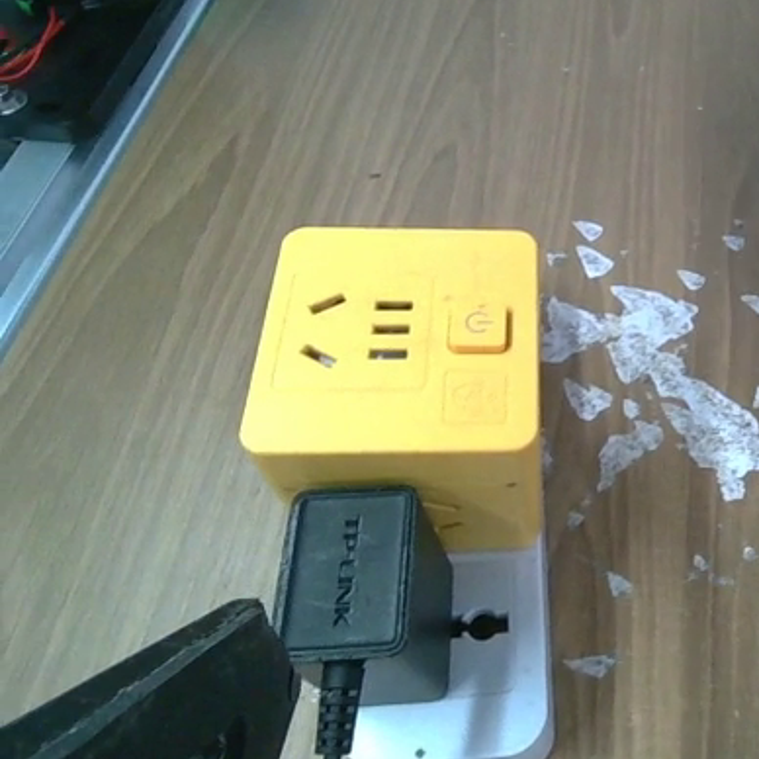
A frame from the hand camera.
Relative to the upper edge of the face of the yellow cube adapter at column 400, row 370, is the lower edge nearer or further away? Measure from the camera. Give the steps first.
Normal (right, down, forward): (-0.18, -0.52, -0.84)
Result: Nearer.
